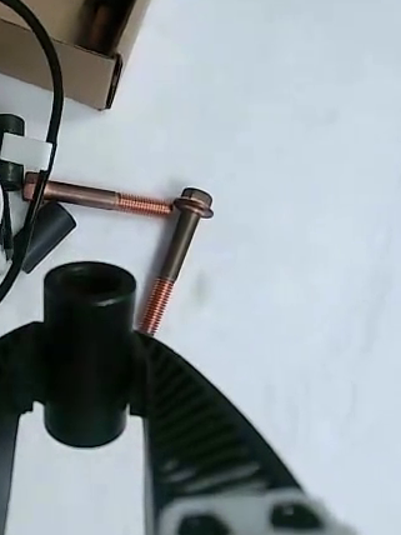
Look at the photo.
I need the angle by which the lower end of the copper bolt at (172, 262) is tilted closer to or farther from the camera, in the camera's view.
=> closer by 6°
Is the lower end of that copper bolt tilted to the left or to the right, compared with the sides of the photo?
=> left
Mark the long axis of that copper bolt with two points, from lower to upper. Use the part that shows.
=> (145, 333) and (200, 190)
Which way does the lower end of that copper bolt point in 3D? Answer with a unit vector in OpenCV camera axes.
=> [-0.35, 0.93, -0.12]
